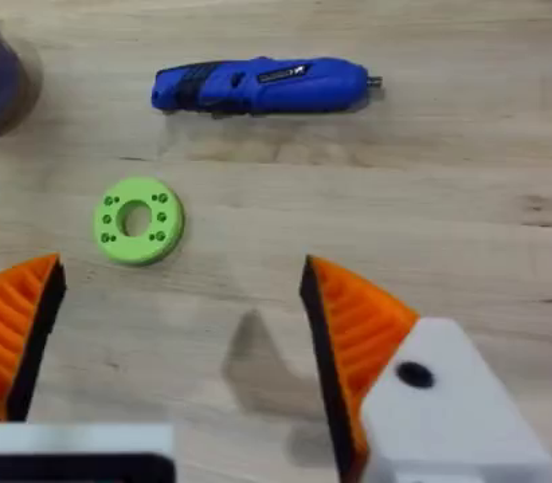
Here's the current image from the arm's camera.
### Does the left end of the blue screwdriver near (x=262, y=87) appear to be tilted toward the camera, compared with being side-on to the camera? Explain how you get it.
Ends: left (x=152, y=86); right (x=381, y=87)
Axis, right to left (right, down, forward): [-0.99, -0.10, 0.12]
Result: No.

